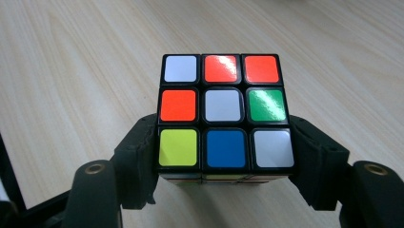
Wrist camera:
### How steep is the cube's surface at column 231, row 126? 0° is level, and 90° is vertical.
6°

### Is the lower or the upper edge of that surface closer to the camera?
lower

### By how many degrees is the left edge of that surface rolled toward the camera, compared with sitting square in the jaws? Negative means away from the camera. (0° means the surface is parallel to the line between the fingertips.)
-2

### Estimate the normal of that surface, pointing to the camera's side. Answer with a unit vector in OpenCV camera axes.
x=-0.02, y=-0.30, z=-0.95

